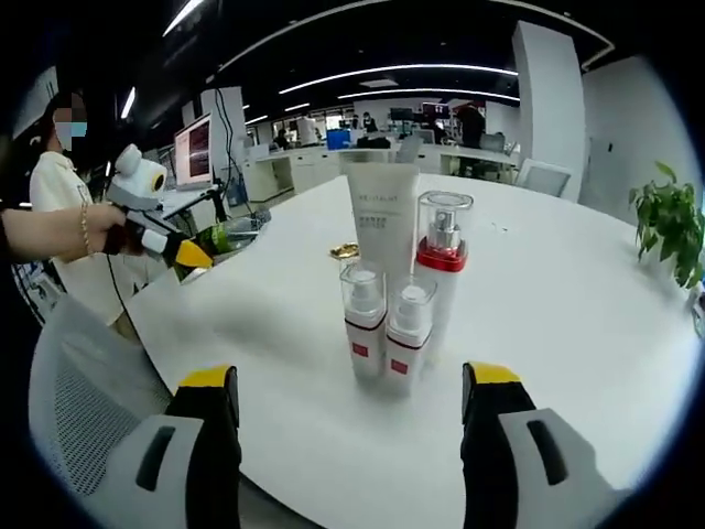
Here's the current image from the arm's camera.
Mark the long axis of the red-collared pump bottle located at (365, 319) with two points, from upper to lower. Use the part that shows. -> (361, 260) and (369, 378)
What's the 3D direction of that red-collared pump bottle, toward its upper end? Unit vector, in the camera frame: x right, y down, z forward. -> (-0.08, -0.91, -0.40)
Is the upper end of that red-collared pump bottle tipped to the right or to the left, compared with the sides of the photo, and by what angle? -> left by 4°
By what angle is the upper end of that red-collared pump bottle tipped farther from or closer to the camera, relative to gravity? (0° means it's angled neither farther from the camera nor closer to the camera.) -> farther by 9°
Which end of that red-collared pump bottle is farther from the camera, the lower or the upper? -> lower
